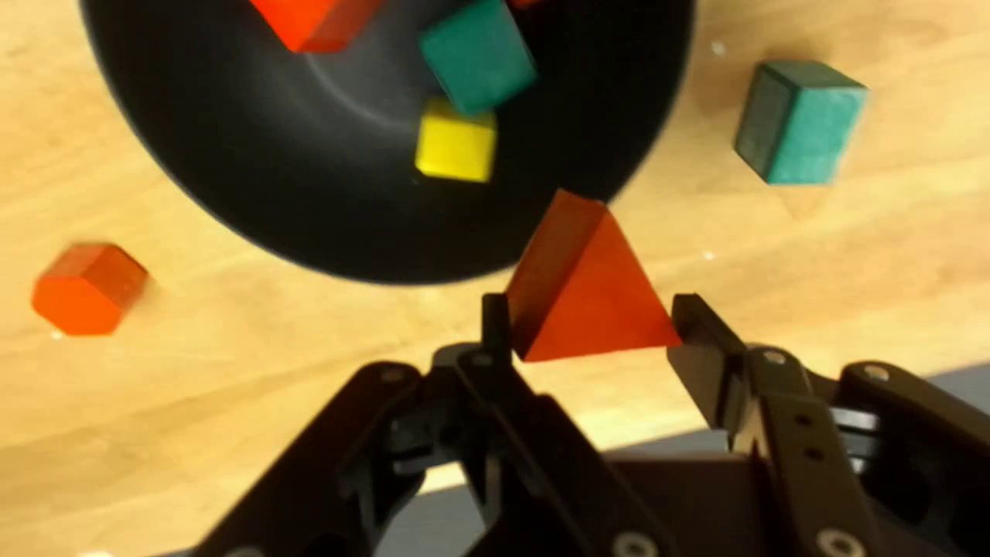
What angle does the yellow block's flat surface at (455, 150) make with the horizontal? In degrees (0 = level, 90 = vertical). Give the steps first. Normal (right, down, forward): (0.03, 0.49, -0.87)
Up: (0.05, 0.60, -0.80)
Result: 8 deg
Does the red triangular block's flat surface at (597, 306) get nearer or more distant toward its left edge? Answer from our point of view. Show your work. Normal (right, down, forward): (0.25, -0.01, -0.97)
Result: nearer
